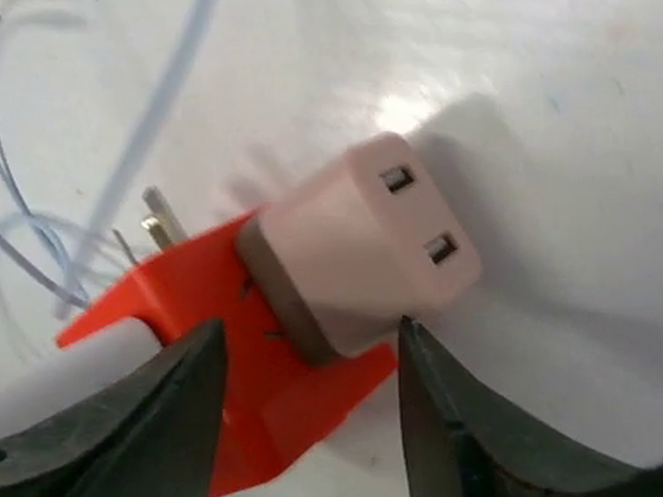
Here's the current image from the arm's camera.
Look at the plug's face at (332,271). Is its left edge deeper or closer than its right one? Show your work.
Normal (right, down, forward): x=-0.55, y=0.33, z=-0.77
Result: deeper
